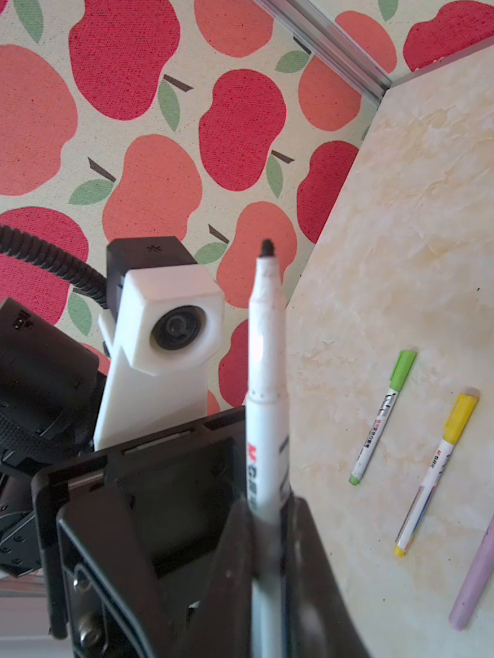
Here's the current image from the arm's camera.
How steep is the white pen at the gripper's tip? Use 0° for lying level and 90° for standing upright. 25 degrees.
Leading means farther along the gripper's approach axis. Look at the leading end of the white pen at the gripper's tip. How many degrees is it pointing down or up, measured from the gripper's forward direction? Up by 67 degrees.
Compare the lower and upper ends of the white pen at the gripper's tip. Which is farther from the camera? Lower.
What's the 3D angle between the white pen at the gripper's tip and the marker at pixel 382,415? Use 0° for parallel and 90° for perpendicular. 26 degrees.
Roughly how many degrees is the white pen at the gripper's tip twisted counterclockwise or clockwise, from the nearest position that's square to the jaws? 0 degrees.
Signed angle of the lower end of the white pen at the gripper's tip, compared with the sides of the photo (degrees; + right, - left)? 0
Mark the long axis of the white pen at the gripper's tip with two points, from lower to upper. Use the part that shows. 269,657 and 266,239
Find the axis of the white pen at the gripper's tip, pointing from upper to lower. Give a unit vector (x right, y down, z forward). [0.01, 0.99, 0.13]
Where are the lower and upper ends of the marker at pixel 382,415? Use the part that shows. 352,484 and 411,349
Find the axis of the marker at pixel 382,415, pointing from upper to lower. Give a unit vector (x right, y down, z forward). [-0.42, 0.90, 0.06]
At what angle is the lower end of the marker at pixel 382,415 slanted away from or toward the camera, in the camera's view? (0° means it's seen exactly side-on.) Away by 6 degrees.
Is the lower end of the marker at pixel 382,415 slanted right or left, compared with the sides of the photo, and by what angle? Left by 23 degrees.
